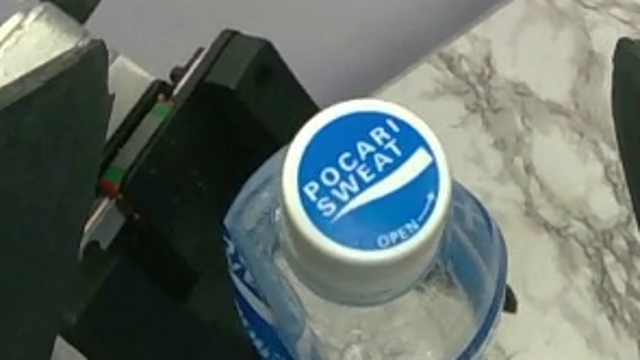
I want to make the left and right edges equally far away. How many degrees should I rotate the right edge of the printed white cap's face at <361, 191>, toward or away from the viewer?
Turn it toward the viewer by 4°
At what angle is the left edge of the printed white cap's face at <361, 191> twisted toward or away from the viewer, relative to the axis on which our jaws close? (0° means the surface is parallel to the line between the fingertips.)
Toward by 6°
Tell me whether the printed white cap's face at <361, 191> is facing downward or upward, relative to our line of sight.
Up
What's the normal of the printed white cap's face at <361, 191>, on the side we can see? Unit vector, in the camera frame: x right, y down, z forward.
x=0.02, y=-0.29, z=-0.96
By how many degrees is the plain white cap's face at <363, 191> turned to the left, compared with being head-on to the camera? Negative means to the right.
-4
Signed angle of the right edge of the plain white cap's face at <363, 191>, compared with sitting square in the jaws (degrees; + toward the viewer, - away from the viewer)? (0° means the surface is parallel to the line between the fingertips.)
-6
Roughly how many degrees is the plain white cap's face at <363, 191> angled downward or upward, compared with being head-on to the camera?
Up by 16°
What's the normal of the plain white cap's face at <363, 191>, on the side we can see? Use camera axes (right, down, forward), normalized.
x=0.02, y=-0.29, z=-0.96
